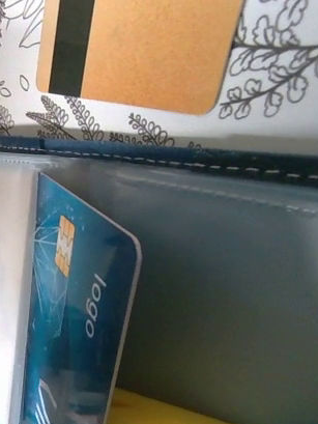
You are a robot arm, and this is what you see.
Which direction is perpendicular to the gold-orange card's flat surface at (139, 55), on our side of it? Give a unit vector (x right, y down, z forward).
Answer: (-0.59, 0.08, -0.80)
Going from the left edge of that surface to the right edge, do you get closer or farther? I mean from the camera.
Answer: closer
